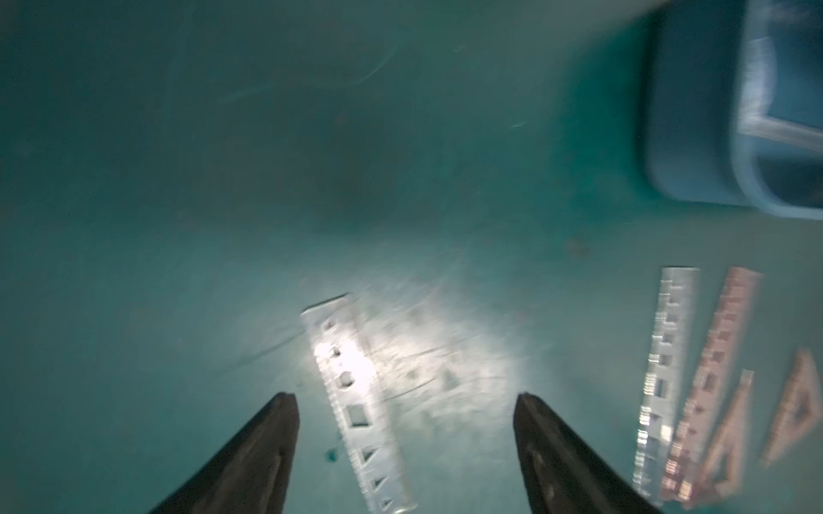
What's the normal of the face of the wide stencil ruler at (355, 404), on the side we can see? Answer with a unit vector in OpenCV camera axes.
x=0.21, y=0.15, z=-0.97

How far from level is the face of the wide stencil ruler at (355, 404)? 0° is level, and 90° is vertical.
0°

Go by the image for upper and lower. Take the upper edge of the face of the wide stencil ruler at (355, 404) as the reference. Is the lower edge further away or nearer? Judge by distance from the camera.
further away

